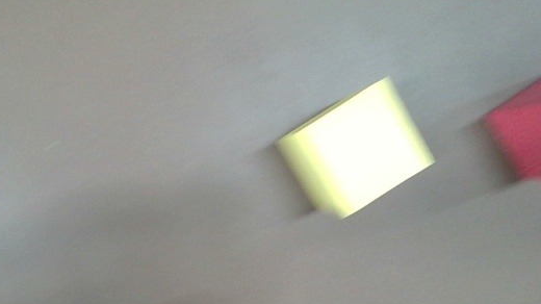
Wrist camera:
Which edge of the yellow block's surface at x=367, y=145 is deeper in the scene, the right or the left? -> Right.
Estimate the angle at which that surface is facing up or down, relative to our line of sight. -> Up by 3 degrees.
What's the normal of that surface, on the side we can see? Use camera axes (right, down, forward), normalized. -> [0.16, -0.03, -0.99]
